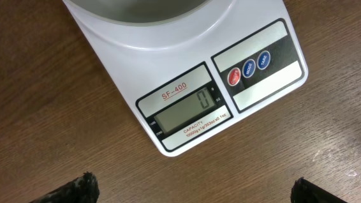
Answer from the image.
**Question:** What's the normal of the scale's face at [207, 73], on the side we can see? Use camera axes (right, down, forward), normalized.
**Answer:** x=0.02, y=0.18, z=-0.98

